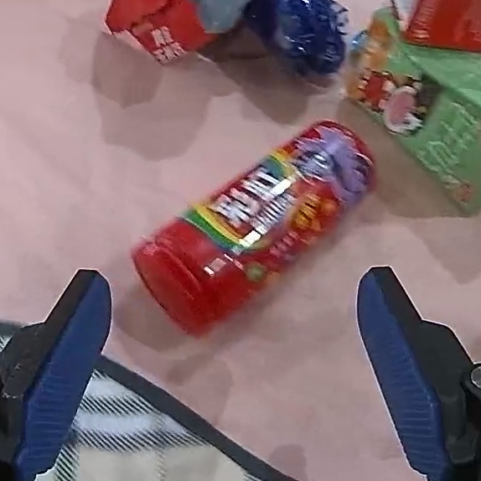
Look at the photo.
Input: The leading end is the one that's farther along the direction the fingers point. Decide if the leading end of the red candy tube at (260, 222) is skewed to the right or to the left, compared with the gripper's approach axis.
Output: right
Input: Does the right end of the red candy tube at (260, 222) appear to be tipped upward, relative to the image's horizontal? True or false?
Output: true
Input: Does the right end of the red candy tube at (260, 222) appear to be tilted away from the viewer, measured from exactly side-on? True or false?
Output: true
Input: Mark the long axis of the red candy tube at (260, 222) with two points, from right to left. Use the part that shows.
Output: (360, 137) and (157, 303)
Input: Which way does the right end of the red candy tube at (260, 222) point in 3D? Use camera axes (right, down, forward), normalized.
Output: [0.70, -0.57, 0.43]
